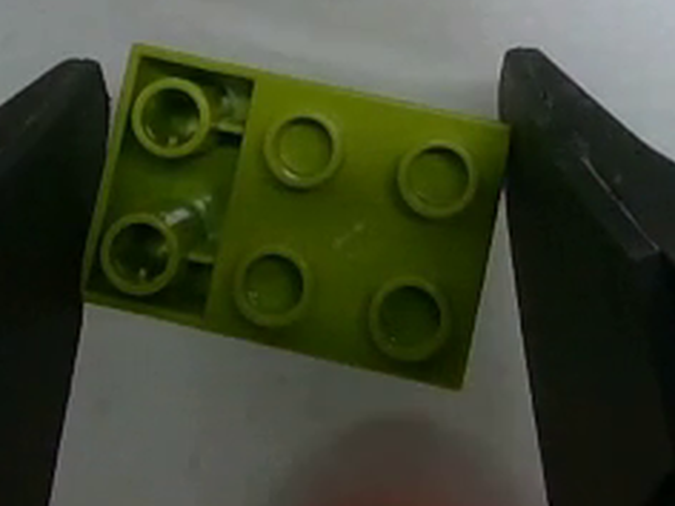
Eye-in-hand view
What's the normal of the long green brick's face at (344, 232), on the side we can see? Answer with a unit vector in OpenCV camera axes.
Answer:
[-0.04, 0.17, -0.99]
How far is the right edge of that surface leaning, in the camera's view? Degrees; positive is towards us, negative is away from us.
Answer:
2
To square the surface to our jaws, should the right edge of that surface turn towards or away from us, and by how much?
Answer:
Turn it away from us by 1°
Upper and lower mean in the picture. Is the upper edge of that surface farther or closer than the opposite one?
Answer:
Closer
